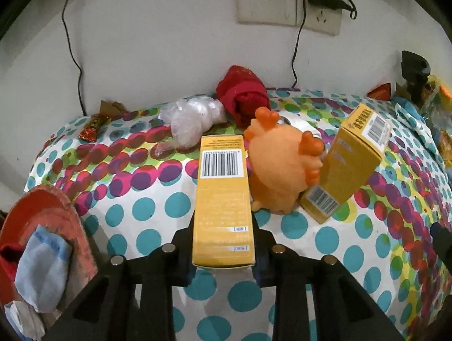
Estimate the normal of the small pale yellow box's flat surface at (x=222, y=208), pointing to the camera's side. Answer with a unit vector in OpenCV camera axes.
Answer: x=-0.06, y=-0.58, z=-0.81
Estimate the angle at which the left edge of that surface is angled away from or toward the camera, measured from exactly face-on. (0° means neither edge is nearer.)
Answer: 5° away.
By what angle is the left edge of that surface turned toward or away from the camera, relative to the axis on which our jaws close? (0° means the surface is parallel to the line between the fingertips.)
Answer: 5° away.
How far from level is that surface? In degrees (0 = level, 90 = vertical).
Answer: 1°.
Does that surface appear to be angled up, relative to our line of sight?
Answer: Yes.
